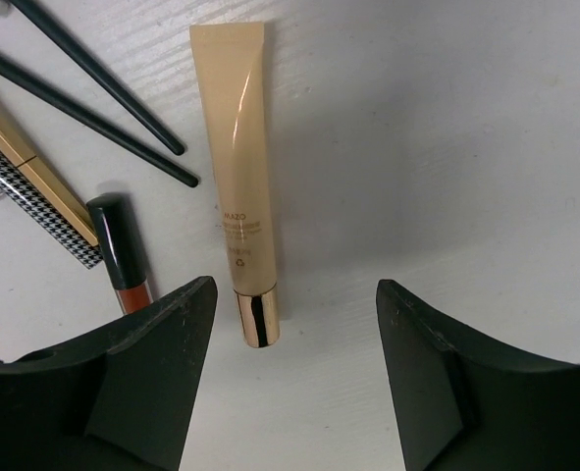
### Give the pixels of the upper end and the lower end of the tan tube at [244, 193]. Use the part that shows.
[226, 23] and [261, 346]

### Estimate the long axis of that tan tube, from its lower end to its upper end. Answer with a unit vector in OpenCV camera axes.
[-0.06, -0.92, -0.39]

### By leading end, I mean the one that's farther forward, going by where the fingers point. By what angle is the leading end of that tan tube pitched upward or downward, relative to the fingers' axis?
up by 63 degrees

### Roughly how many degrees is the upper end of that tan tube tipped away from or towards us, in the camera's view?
towards by 19 degrees

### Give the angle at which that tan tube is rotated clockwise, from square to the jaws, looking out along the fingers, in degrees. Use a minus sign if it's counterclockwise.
-3

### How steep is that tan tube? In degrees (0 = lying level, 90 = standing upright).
5 degrees

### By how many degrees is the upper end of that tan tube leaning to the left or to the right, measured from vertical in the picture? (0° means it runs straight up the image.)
left by 6 degrees

